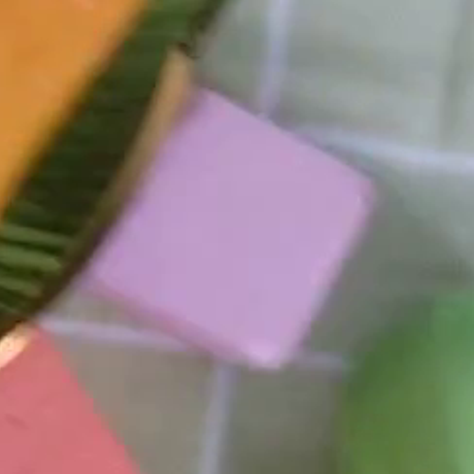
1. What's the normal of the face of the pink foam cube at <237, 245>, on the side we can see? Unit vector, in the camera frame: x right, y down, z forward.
x=0.26, y=-0.03, z=-0.96
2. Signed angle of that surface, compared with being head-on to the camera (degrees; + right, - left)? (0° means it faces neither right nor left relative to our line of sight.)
15
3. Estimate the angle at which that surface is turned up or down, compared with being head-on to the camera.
1 degree up
